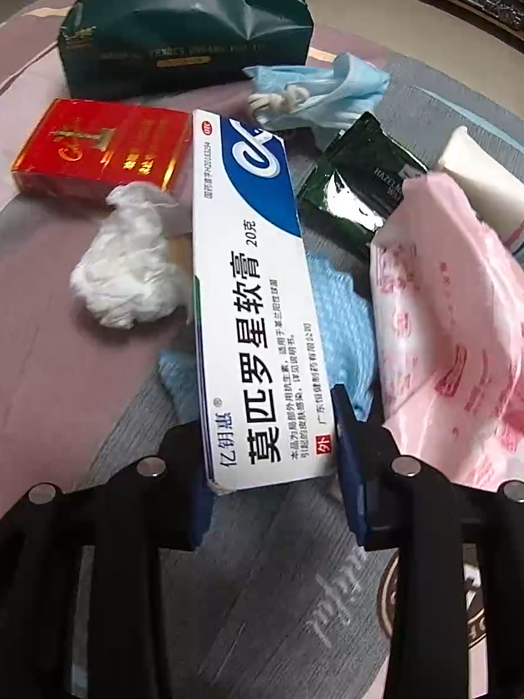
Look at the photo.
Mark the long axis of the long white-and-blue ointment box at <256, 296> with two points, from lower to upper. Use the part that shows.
<281, 487> and <237, 105>
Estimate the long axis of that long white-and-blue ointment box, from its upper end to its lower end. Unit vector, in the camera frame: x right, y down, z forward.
[0.11, 0.95, -0.30]
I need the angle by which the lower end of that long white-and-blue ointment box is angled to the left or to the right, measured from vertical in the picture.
Right by 7 deg.
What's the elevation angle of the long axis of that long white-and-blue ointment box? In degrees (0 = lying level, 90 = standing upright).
4 deg.
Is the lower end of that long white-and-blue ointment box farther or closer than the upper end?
Closer.
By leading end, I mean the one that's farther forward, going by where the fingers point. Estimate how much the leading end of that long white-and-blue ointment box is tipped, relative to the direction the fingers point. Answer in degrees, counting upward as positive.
51
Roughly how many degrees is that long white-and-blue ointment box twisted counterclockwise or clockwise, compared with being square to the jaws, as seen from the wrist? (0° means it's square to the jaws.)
CCW by 10 deg.
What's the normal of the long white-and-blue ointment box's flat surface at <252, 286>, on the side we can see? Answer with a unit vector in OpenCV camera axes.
[0.44, -0.32, -0.84]
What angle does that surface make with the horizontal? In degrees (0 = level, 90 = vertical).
24 deg.
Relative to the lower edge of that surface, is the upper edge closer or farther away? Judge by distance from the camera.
Farther away.
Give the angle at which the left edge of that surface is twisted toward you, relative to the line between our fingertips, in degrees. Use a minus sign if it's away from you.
29
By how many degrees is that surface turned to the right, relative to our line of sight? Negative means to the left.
29
